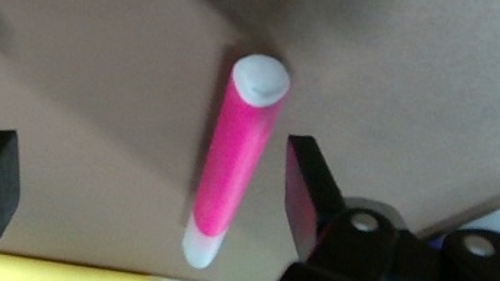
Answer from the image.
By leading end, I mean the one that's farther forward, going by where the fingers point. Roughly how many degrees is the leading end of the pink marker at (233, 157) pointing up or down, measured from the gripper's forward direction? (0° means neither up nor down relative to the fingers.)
Down by 52°
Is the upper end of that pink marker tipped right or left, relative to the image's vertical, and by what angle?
Right by 20°
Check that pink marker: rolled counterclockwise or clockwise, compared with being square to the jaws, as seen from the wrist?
Clockwise
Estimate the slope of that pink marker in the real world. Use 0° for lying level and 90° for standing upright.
2°
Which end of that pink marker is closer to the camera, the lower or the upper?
Upper
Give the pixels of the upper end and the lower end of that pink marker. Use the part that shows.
(269, 56) and (194, 267)
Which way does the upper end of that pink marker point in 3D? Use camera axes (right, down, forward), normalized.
x=0.20, y=-0.50, z=-0.84
